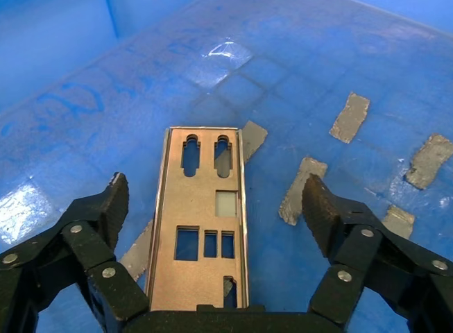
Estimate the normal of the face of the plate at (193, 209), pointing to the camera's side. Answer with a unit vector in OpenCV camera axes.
[0.05, -0.55, -0.83]
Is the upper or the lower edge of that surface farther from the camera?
The upper edge
